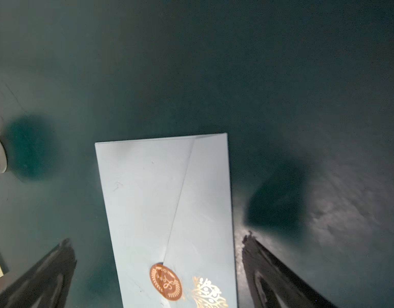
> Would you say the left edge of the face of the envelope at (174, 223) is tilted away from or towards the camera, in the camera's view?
away
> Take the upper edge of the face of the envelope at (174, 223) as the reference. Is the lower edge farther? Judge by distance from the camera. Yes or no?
yes
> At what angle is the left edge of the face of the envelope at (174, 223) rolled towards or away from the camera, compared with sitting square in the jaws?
27 degrees away
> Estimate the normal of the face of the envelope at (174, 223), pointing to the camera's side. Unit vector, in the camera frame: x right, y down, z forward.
[-0.24, 0.20, -0.95]
